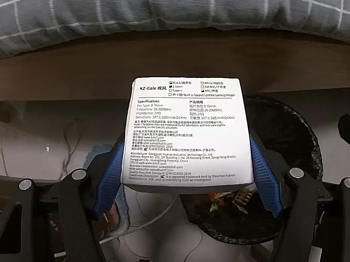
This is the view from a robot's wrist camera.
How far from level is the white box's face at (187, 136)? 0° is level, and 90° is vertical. 13°
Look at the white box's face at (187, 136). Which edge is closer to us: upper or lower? lower
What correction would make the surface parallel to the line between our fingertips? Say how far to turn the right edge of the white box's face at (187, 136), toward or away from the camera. turn it toward the camera by 1°
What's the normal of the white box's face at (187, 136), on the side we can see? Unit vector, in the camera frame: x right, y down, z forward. x=-0.03, y=-0.40, z=-0.92
